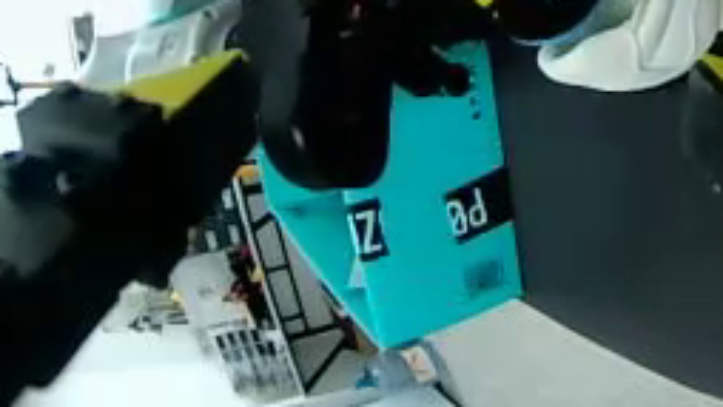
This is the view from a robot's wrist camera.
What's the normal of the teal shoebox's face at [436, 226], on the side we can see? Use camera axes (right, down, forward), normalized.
(0.39, 0.31, -0.87)
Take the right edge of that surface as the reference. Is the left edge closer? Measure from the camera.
yes
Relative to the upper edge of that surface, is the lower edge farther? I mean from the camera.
yes
